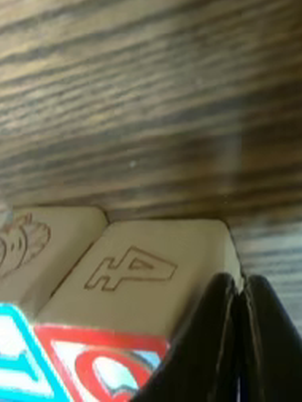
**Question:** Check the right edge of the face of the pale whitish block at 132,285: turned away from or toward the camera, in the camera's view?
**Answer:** Toward.

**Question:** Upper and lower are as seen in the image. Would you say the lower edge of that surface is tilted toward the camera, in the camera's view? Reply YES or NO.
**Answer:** YES

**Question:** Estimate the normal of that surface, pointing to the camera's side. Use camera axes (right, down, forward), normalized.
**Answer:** x=-0.29, y=-0.82, z=-0.49

